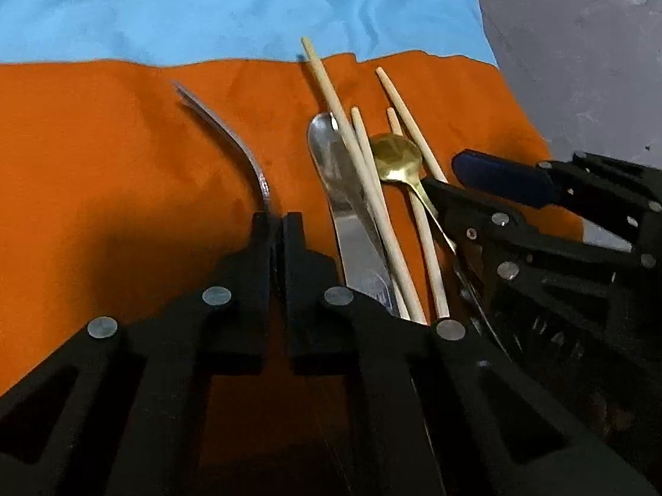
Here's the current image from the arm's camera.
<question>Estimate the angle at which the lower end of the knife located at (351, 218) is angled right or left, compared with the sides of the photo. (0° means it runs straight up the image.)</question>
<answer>right by 18 degrees</answer>
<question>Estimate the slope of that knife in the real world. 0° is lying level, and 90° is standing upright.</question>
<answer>6 degrees</answer>
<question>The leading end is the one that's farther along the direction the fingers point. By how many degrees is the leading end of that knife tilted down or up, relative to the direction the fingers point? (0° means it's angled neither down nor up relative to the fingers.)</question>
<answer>up by 42 degrees</answer>
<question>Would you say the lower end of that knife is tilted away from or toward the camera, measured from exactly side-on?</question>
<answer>toward</answer>
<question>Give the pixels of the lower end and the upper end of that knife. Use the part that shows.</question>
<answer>(383, 321) and (316, 115)</answer>
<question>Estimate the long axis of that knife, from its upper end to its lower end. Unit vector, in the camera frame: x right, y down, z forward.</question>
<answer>(0.28, 0.94, -0.19)</answer>
